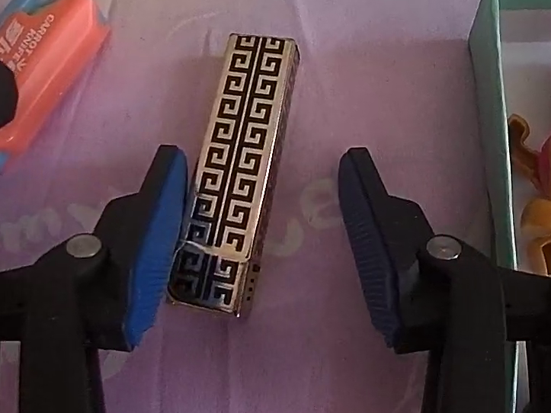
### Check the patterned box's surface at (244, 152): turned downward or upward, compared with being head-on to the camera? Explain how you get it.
Normal (right, down, forward): [-0.08, -0.19, -0.98]
Result: upward

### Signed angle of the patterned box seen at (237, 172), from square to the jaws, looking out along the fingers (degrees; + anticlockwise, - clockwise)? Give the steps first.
Ends: upper (265, 33); lower (208, 310)
Axis, lower to upper (right, down, forward): [0.17, -0.97, 0.17]
Fingers: [-0.03, -0.58, 0.81]
Result: -14

